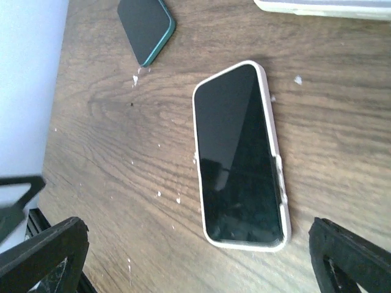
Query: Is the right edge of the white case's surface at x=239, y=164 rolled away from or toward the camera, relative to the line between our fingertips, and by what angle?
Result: 41 degrees toward.
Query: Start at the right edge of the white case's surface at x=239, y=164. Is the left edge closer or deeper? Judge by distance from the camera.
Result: Deeper.
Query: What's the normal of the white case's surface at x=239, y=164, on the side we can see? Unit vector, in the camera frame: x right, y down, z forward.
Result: [-0.66, -0.08, -0.74]
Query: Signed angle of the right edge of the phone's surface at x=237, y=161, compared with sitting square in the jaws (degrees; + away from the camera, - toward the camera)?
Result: -41
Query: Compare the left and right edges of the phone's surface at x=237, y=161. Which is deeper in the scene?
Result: Left.
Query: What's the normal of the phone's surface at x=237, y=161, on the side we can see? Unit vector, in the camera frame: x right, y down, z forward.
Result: [-0.67, -0.08, -0.74]
